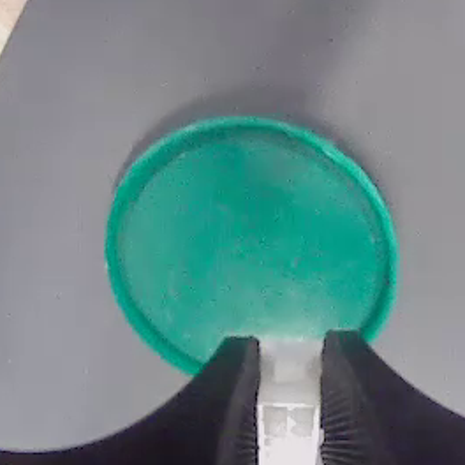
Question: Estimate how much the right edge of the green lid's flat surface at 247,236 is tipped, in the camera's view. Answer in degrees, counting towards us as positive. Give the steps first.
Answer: Normal (right, down, forward): x=-0.13, y=0.12, z=-0.98
Result: 6

